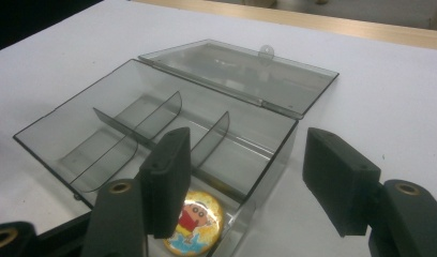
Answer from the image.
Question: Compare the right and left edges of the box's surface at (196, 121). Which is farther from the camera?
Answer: left

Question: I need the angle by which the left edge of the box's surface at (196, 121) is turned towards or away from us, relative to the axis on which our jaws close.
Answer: 5° away

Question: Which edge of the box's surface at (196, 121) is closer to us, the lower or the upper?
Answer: lower

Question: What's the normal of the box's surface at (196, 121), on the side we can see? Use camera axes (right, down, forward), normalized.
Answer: (-0.11, -0.66, -0.74)

